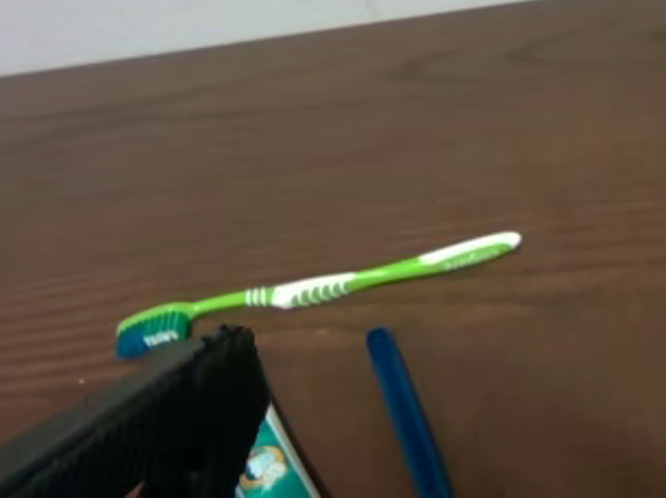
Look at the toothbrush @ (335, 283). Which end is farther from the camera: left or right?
left
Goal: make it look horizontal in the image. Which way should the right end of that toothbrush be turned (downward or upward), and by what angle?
turn it 12° down
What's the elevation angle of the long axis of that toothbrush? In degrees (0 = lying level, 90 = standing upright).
1°
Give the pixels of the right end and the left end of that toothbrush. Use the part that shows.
(521, 245) and (113, 329)
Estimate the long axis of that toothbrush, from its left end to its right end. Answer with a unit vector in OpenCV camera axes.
x=0.97, y=-0.17, z=-0.18
